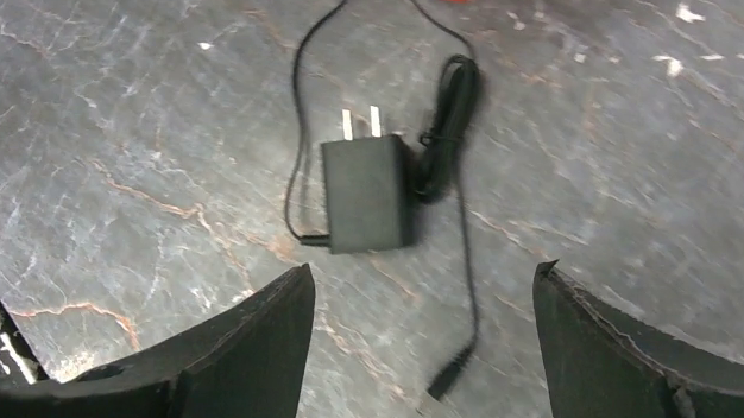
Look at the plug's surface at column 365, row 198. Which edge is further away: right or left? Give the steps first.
Normal (right, down, forward): (-0.24, -0.04, -0.97)
Result: The left edge.
